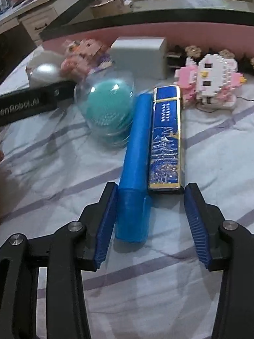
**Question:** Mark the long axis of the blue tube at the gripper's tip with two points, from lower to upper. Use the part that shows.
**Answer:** x=128, y=242 and x=145, y=93

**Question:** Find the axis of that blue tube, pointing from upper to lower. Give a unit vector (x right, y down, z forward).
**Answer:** x=-0.12, y=0.92, z=-0.38

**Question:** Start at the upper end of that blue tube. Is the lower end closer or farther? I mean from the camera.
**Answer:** closer

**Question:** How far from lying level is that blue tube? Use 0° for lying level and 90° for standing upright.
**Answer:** 1°

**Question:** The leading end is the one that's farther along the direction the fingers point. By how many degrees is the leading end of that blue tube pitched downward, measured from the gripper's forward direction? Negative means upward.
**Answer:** -44

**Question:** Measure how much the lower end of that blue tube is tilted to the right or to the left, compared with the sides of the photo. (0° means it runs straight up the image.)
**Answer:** 6° to the left

